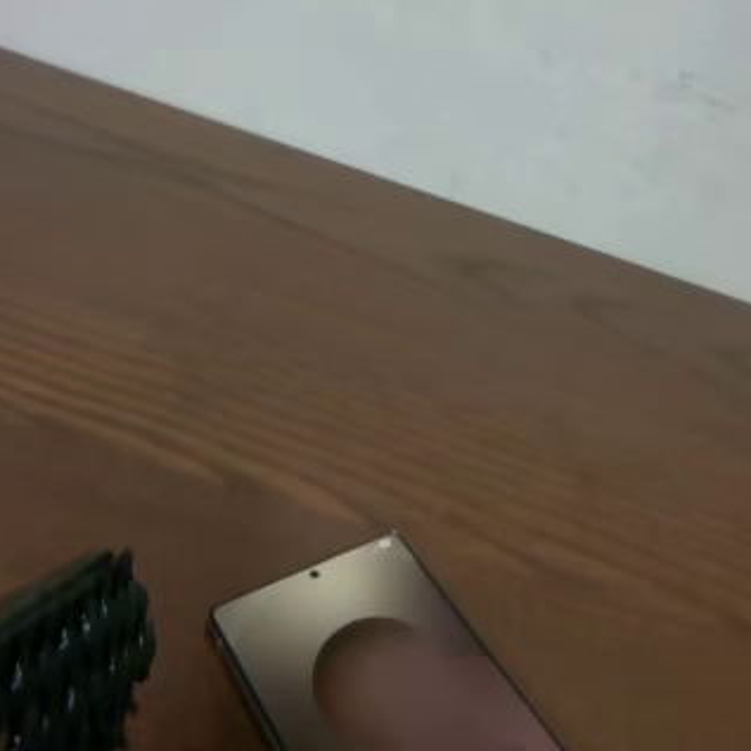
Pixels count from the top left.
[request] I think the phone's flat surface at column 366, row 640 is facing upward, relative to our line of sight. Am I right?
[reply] yes
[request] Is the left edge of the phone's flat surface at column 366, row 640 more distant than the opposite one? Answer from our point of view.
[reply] no
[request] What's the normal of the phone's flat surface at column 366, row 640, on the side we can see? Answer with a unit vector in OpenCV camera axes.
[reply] [0.20, -0.72, -0.66]
